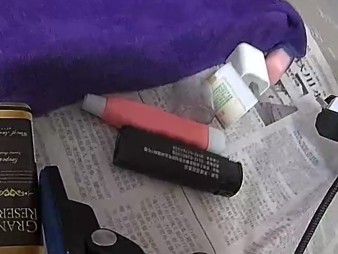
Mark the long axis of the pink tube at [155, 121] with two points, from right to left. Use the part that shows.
[226, 142] and [83, 100]
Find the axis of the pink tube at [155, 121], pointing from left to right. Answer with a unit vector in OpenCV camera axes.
x=0.90, y=0.26, z=0.36
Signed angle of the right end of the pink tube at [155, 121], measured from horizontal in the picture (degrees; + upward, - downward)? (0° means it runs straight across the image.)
-16
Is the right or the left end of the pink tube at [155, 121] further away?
the right end
